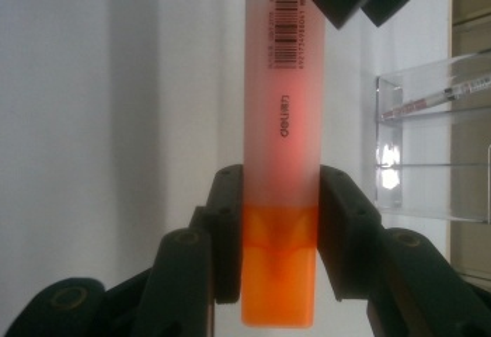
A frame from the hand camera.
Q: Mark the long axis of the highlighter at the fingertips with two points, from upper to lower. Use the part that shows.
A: (x=290, y=0) and (x=272, y=328)
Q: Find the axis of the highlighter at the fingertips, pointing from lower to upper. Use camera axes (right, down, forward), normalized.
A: [0.04, -1.00, -0.07]
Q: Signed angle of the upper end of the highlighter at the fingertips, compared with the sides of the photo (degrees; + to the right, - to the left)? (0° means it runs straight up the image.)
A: 3
